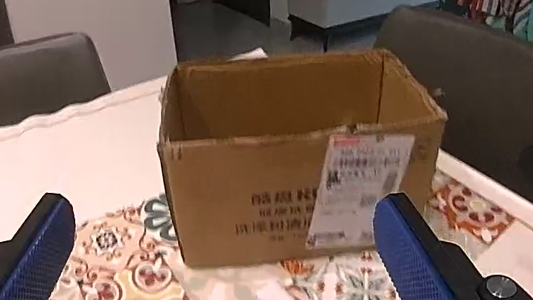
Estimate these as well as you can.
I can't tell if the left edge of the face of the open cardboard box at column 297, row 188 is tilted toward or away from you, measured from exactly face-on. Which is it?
Toward me
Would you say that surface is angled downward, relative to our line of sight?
Yes
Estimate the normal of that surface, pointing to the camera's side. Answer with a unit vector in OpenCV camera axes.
[0.11, 0.59, -0.80]
